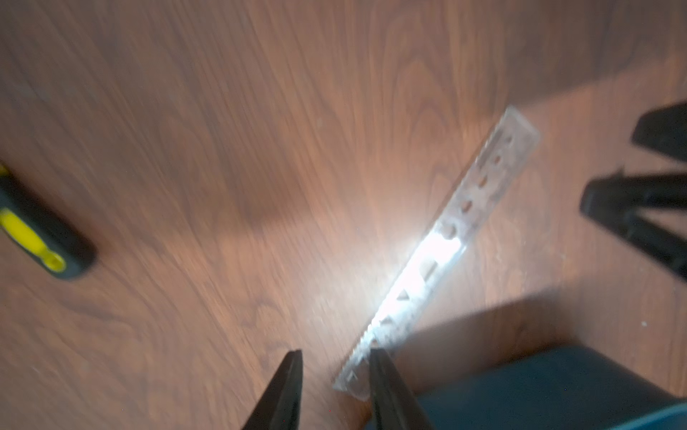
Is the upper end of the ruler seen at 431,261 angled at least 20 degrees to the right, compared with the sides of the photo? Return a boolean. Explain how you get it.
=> Ends: upper 533,115; lower 338,392
Result: True
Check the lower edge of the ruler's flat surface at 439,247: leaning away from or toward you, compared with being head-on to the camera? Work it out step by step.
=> Normal (right, down, forward): (0.14, 0.25, -0.96)
Result: Away from me
